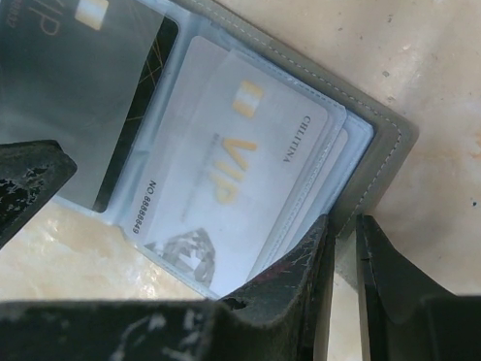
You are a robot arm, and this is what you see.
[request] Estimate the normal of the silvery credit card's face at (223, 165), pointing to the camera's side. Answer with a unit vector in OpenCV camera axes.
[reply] [-0.49, 0.25, -0.83]
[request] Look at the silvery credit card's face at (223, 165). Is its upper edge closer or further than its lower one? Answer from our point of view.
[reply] closer
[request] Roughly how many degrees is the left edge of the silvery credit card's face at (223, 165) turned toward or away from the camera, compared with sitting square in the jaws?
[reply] 15° away from the camera
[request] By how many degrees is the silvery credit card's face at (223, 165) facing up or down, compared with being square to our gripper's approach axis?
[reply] 37° up
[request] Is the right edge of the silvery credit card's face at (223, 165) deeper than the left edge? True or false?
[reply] false
